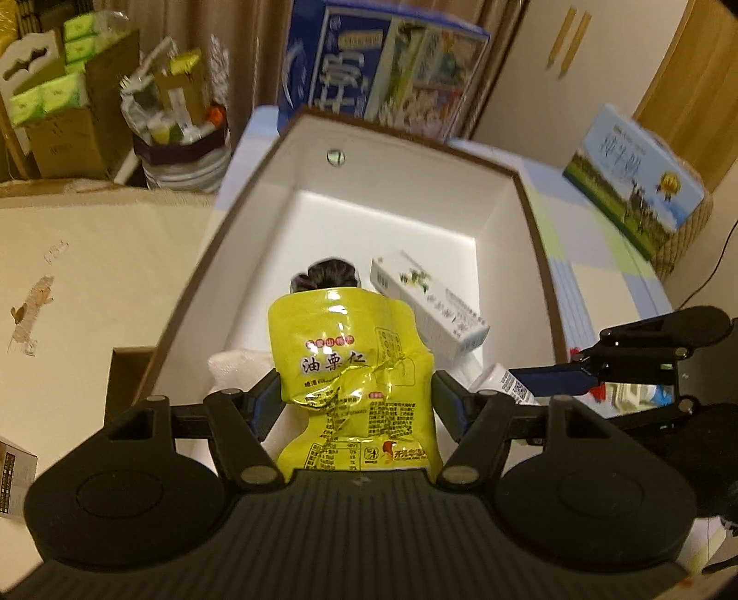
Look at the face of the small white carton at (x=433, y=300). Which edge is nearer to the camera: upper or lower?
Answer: lower
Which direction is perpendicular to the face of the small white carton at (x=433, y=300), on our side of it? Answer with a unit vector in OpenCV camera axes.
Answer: (0.06, -0.74, -0.67)
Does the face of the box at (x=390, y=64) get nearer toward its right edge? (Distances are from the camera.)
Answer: no
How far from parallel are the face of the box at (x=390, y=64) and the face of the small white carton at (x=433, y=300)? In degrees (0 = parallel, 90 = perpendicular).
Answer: 72 degrees
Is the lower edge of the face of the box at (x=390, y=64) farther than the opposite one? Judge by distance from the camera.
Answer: yes
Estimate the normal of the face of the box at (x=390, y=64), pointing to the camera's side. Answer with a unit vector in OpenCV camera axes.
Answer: (0.48, 0.79, -0.38)
